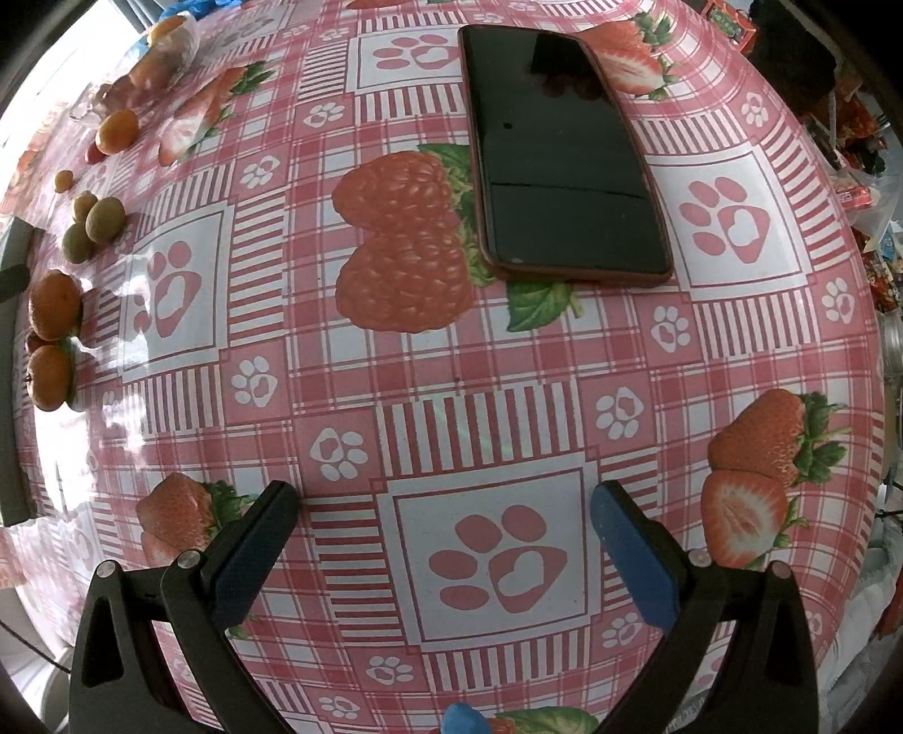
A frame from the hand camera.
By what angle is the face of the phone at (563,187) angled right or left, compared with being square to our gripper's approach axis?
0 degrees.
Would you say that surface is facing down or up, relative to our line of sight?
Up.
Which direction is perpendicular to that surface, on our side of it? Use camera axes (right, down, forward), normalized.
x=0.02, y=-0.10, z=-1.00
